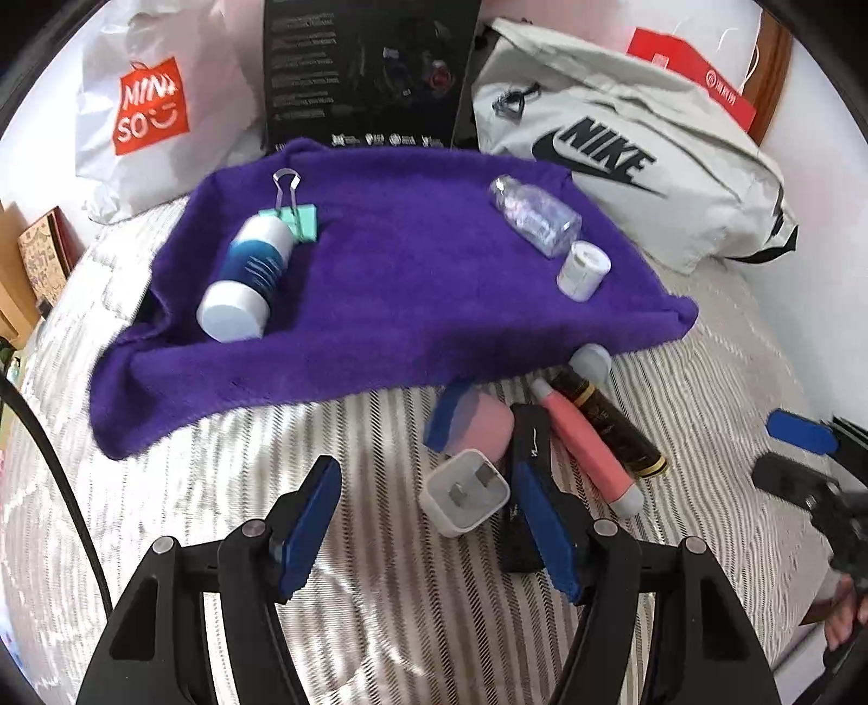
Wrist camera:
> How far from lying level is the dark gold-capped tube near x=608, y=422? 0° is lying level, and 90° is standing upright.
4 deg.
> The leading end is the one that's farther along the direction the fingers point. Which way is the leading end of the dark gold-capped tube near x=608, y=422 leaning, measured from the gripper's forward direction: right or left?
Left.
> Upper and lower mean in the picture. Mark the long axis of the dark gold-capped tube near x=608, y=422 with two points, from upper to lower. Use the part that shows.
x=556, y=368 and x=657, y=478
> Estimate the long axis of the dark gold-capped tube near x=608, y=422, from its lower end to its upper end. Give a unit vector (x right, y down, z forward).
x=-0.68, y=-0.68, z=0.29
